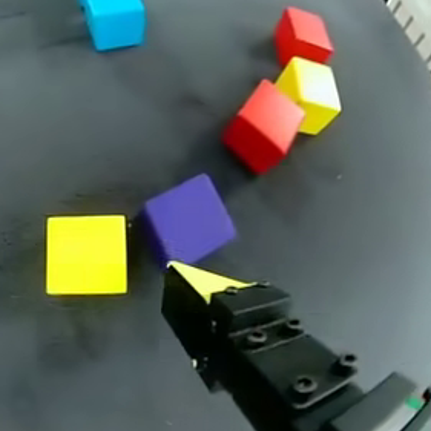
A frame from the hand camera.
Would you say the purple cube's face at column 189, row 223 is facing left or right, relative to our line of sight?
Right
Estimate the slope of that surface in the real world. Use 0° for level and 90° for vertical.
1°
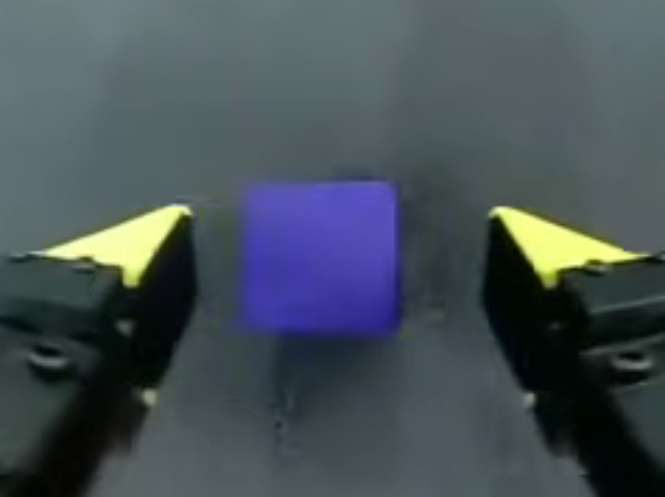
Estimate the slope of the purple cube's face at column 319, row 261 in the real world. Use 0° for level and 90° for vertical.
1°
